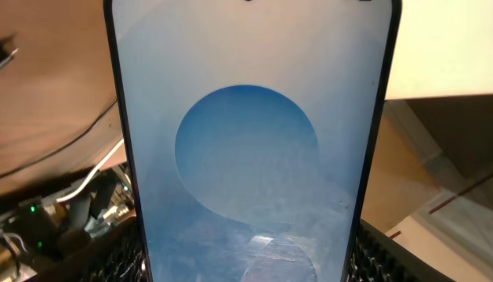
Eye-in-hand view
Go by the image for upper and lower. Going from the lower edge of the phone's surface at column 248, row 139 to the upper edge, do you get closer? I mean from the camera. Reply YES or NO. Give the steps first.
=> Normal (right, down, forward): [-0.01, 0.34, -0.94]
Result: YES
